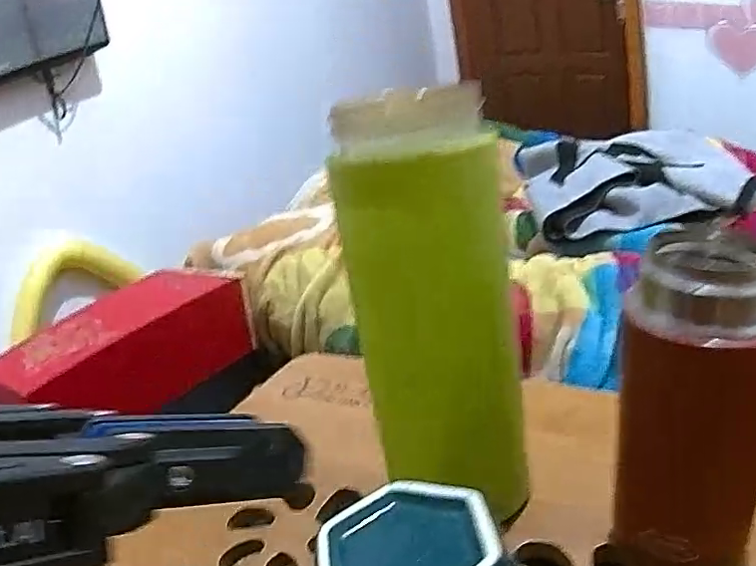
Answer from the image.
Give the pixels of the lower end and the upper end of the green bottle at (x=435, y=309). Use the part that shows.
(x=470, y=532) and (x=399, y=89)
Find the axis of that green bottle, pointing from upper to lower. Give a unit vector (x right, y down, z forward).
x=0.19, y=0.93, z=0.32
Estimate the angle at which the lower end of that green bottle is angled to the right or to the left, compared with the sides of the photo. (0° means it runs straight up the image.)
9° to the right
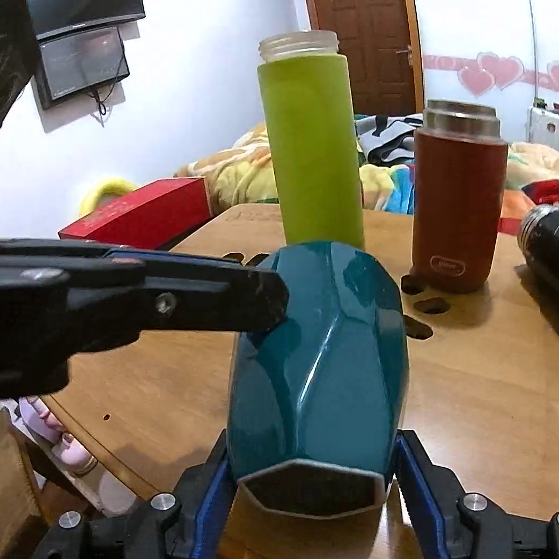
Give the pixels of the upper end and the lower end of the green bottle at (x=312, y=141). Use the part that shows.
(x=290, y=33) and (x=333, y=252)
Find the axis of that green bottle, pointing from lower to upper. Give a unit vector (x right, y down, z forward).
x=-0.24, y=-0.83, z=-0.50
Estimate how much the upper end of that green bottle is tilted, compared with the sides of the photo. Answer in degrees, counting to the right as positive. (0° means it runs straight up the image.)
-11
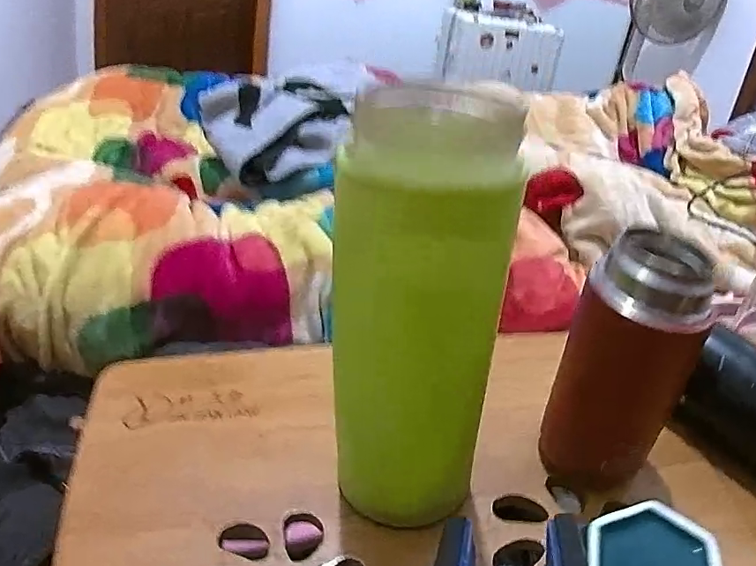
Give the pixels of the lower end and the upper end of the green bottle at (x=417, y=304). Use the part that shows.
(x=402, y=526) and (x=445, y=84)
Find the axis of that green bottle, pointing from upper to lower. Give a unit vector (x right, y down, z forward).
x=-0.04, y=0.86, z=0.50
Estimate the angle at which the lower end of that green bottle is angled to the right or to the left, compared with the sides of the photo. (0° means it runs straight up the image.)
6° to the left
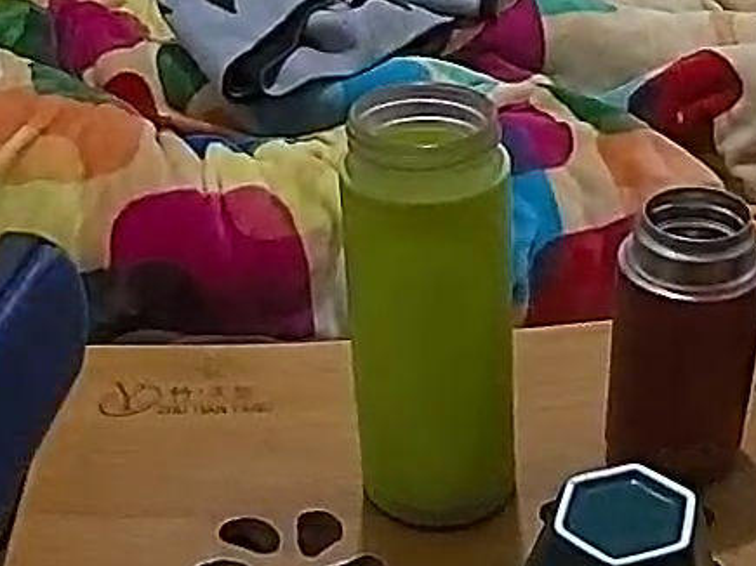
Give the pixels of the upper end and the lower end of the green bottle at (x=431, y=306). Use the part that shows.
(x=422, y=84) and (x=443, y=527)
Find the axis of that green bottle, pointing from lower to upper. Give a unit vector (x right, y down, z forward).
x=-0.05, y=-0.85, z=-0.53
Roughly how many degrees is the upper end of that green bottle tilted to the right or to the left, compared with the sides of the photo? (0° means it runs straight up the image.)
3° to the left
